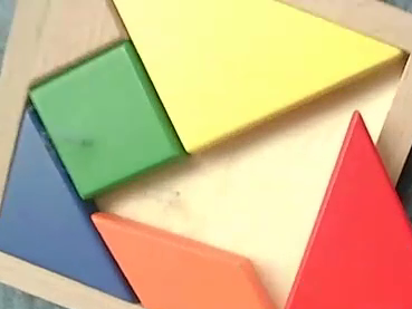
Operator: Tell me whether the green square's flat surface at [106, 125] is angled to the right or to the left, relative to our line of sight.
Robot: to the left
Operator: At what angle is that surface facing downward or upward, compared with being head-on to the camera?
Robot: upward by 2 degrees
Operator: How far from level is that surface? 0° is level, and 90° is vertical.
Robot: 1 degree
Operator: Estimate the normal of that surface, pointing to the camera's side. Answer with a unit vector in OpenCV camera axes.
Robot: [-0.36, 0.01, -0.93]
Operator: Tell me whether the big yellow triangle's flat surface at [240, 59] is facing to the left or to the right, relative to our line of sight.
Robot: to the left
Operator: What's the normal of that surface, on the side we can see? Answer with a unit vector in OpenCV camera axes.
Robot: [-0.34, -0.02, -0.94]
